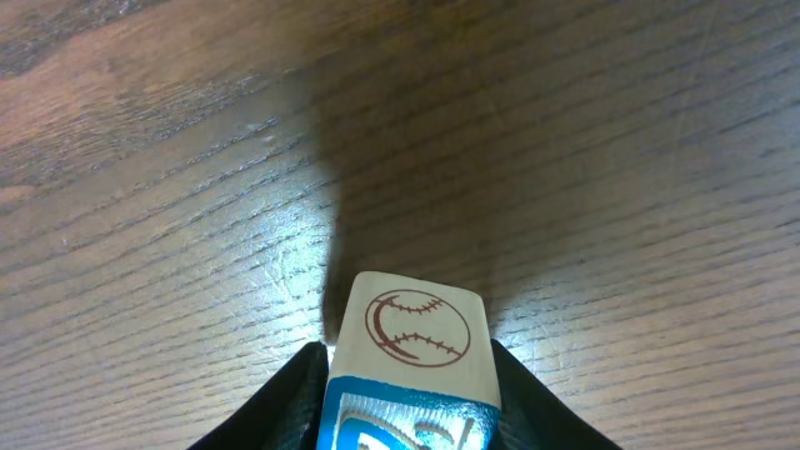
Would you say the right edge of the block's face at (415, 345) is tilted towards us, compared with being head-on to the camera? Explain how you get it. Normal (right, down, forward): [0.15, -0.84, -0.53]
Result: Nope
